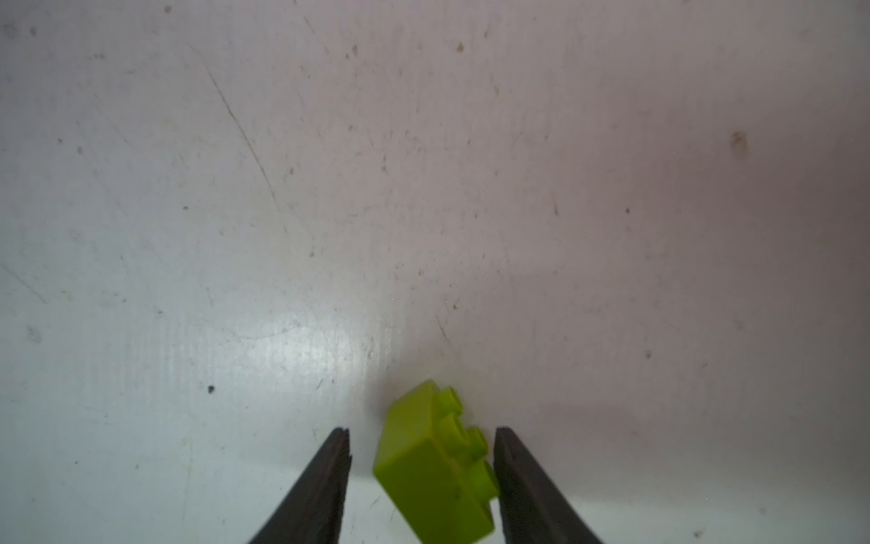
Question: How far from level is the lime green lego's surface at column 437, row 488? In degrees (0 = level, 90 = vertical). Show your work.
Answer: Normal (right, down, forward): [-0.01, 0.10, -1.00]
Up: [0.01, 0.13, -0.99]
Result: 2 degrees

